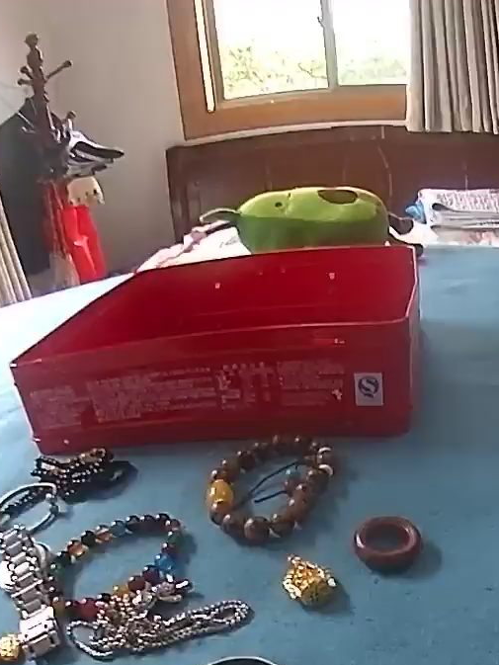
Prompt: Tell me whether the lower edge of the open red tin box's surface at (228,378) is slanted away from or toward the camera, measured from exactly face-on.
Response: away

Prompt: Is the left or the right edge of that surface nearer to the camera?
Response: right

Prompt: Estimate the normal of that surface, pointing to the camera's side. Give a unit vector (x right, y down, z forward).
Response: (-0.24, 0.29, -0.93)

